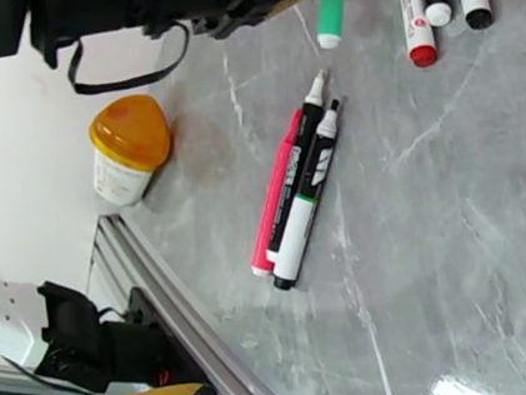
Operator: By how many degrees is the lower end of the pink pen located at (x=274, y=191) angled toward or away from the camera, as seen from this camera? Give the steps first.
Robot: Ends: lower (x=255, y=274); upper (x=296, y=108)
Axis, upper to lower (right, down, forward): [-0.25, 0.97, 0.02]
Result: 0°
